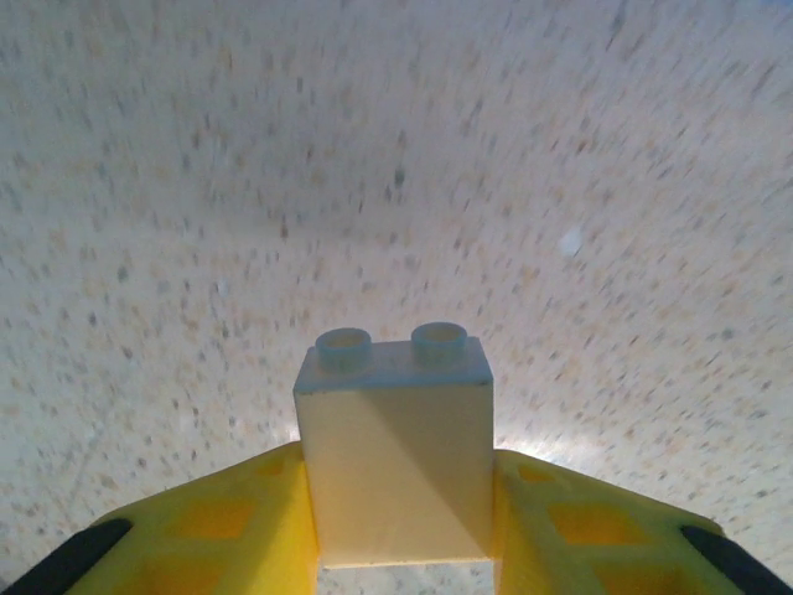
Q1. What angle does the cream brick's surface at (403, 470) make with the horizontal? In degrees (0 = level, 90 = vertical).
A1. 7 degrees

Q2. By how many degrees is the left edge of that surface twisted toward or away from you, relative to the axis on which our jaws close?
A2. 1 degree toward me

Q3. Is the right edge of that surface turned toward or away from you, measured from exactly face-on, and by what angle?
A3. 0 degrees

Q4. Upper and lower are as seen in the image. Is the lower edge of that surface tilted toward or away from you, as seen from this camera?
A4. away from me

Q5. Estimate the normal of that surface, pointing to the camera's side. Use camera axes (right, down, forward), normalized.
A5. (-0.01, 0.28, -0.96)

